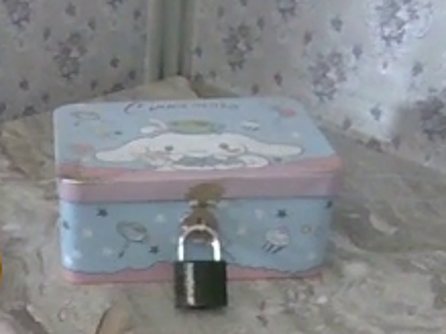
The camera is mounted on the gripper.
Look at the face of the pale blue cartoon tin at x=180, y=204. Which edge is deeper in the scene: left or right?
right
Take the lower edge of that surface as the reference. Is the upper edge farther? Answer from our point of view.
no
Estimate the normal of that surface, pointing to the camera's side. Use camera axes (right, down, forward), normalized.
x=0.18, y=0.52, z=-0.84
